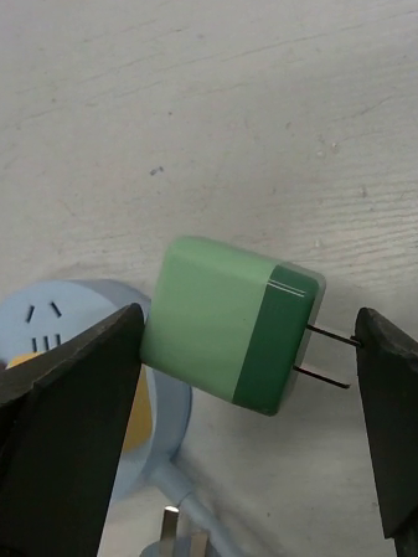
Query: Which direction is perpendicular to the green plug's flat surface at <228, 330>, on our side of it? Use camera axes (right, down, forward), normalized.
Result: x=-0.35, y=0.09, z=-0.93
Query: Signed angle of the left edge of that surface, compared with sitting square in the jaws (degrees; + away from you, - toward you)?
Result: 13
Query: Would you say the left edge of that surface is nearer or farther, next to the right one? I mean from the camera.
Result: Farther.
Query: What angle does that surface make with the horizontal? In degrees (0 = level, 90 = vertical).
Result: 7 degrees.
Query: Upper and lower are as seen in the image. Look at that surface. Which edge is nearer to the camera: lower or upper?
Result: The upper edge.
